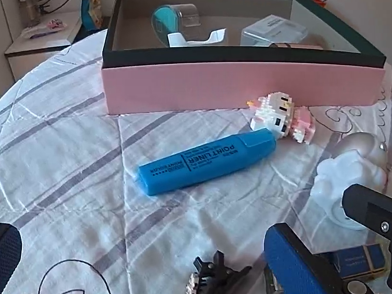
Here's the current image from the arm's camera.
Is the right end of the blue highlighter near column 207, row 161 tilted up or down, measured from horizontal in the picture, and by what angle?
up by 20 degrees
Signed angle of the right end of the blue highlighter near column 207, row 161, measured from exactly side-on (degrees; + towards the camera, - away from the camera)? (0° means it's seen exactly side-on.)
-23
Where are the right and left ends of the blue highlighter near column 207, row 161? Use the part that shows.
column 275, row 137 and column 139, row 185
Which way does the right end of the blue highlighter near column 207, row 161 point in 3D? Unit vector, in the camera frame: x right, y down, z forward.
(0.89, -0.29, 0.34)
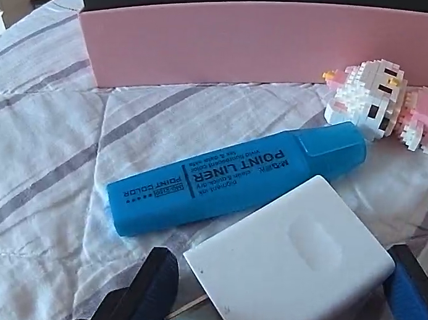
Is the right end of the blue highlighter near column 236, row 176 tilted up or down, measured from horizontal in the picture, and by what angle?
up by 17 degrees
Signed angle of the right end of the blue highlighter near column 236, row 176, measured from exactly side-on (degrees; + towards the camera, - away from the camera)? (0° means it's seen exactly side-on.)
-12
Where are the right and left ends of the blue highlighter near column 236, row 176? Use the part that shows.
column 363, row 136 and column 109, row 216
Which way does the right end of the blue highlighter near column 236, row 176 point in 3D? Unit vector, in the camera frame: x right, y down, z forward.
(0.95, -0.29, 0.14)
